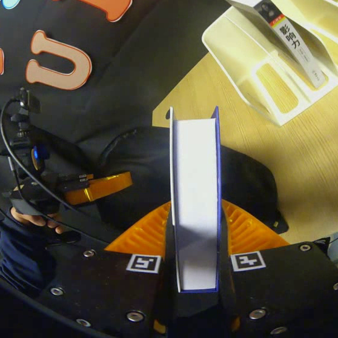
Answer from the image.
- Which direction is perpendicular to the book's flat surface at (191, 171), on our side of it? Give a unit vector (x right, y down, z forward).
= (-0.20, 0.00, -0.98)
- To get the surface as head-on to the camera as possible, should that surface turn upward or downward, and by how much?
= Turn it upward by 1 degree.
